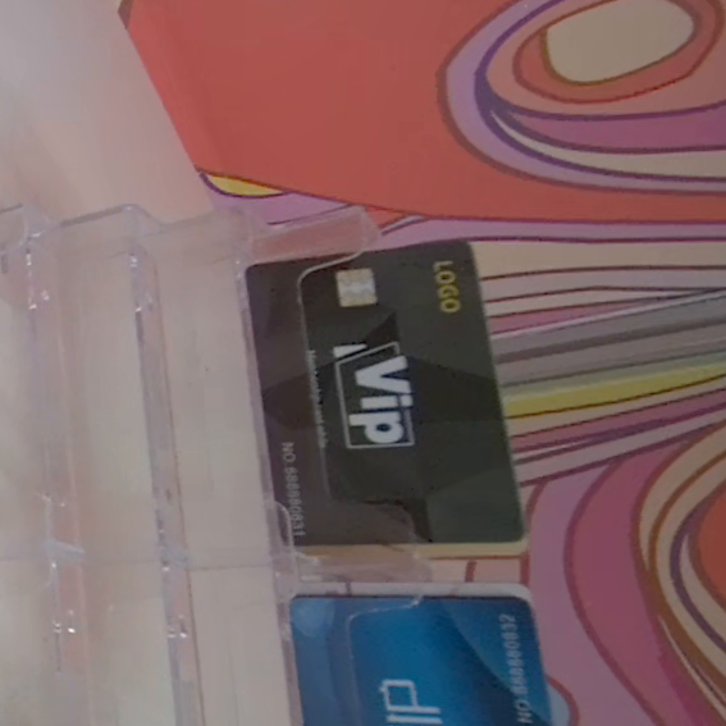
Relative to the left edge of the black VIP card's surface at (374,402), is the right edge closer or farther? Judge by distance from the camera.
Farther
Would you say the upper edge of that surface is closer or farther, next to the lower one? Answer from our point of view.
Farther
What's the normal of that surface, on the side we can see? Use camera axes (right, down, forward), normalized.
[0.31, -0.30, -0.90]
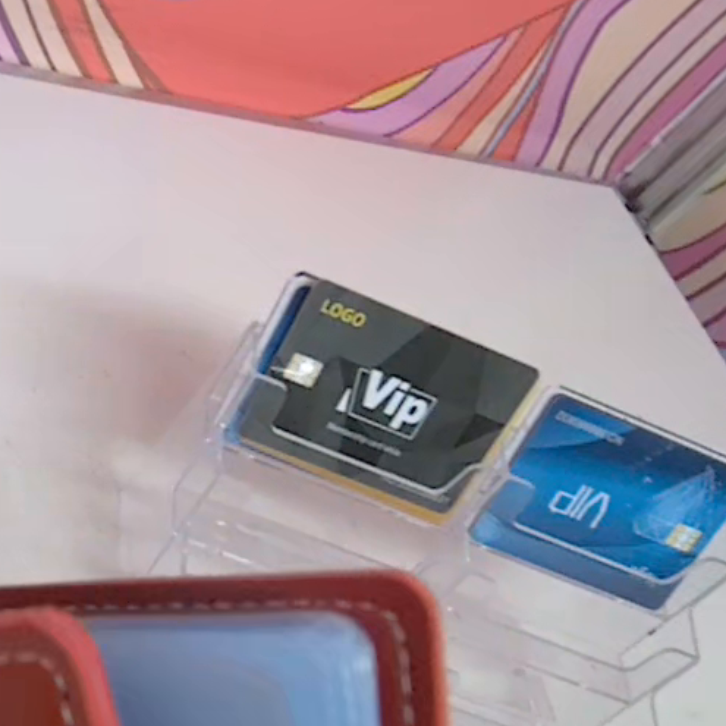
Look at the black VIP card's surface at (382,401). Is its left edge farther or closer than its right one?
Closer
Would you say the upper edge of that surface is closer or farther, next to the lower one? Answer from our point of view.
Closer
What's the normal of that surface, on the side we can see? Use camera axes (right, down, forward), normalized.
[0.36, 0.31, -0.88]
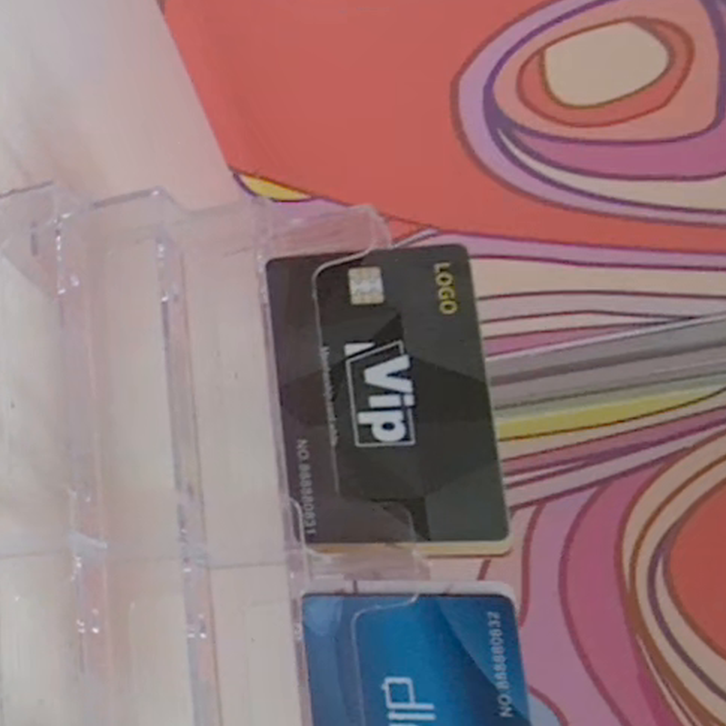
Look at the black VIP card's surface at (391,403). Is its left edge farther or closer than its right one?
Closer
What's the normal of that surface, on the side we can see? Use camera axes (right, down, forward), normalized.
[0.29, -0.32, -0.90]
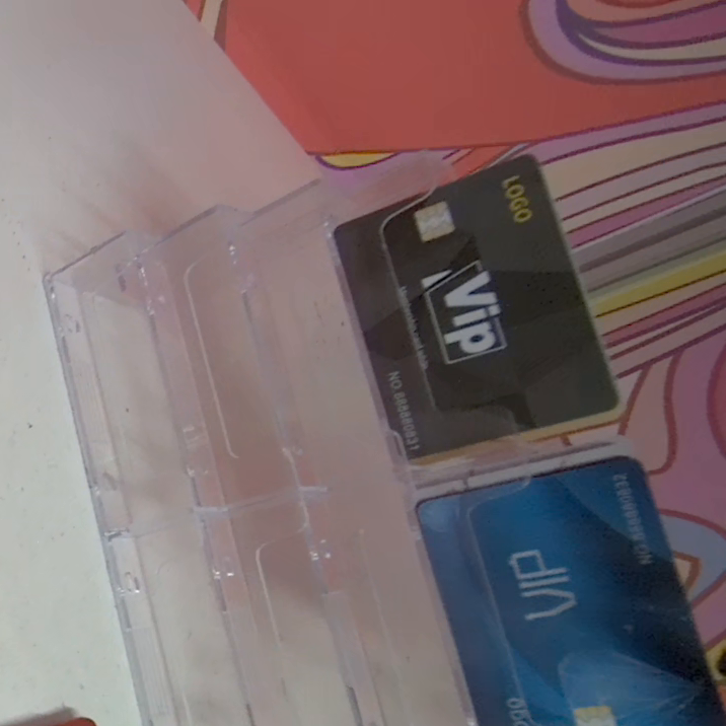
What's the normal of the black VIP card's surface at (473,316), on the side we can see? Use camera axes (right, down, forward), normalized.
[0.16, -0.31, -0.94]
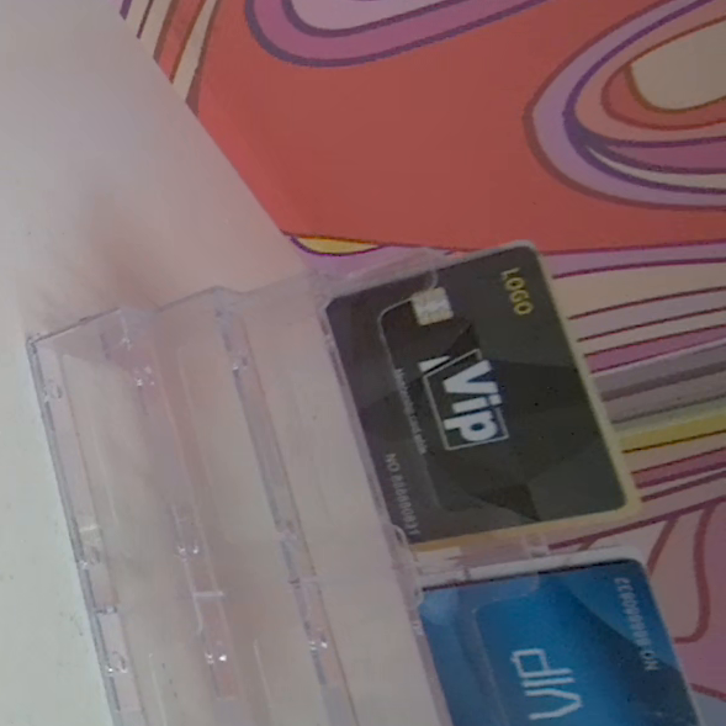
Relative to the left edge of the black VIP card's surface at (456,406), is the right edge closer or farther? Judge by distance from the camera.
Farther
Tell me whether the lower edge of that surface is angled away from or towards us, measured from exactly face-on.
Towards
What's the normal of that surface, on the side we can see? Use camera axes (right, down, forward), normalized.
[0.14, -0.39, -0.91]
